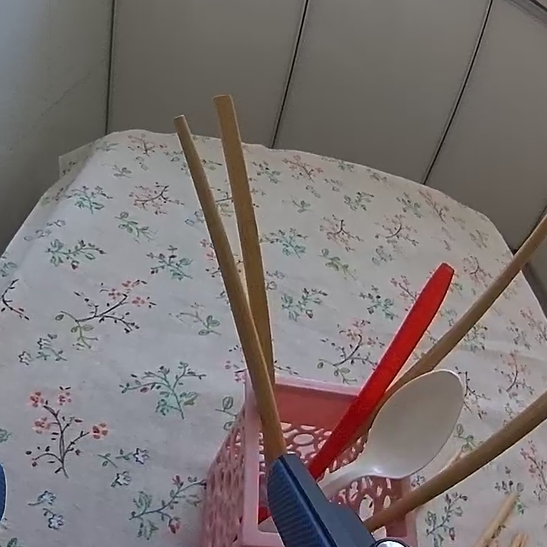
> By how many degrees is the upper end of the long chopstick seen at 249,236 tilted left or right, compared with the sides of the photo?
10° left
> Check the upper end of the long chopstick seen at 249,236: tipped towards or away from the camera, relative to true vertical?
Away from the camera
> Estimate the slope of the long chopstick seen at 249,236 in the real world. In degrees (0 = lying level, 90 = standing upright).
52°
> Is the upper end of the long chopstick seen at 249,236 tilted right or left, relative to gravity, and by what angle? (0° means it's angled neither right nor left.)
30° left
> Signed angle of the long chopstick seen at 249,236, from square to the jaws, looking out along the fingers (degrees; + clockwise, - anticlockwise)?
-12
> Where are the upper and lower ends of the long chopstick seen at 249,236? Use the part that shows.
220,94 and 269,380
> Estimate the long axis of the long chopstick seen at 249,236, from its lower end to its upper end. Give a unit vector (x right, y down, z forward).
[-0.13, -0.97, -0.20]
